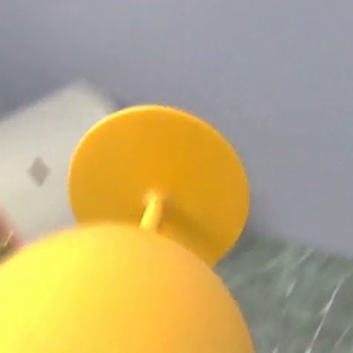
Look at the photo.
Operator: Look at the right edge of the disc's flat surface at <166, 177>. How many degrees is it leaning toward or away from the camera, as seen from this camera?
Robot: 6° toward
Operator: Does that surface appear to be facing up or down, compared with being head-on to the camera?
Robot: Down
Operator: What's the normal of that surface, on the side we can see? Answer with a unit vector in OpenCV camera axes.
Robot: [-0.08, 0.24, -0.97]
